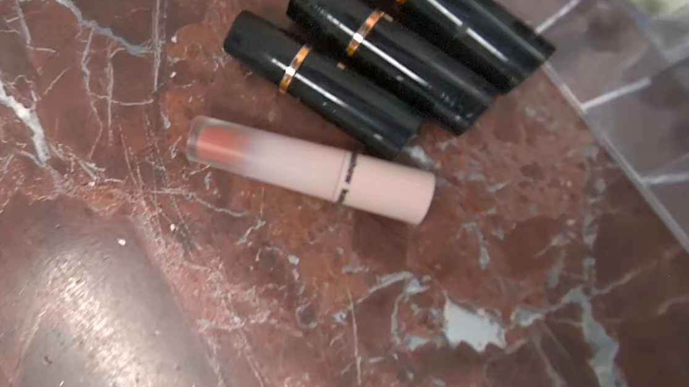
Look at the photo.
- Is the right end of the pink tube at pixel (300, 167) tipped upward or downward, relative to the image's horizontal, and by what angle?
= 16° down
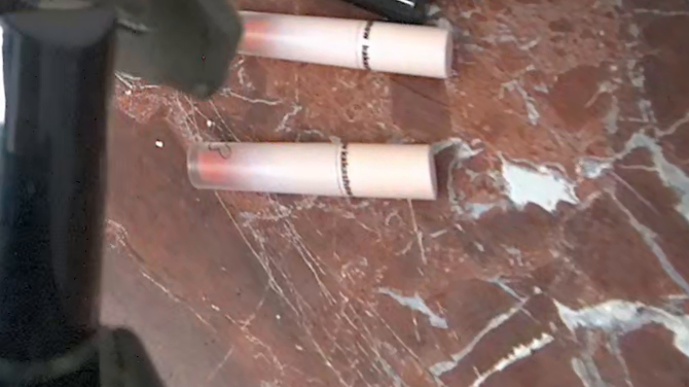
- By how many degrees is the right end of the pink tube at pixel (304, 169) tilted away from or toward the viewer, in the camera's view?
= 16° toward
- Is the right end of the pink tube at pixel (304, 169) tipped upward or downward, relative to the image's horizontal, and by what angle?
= 2° down
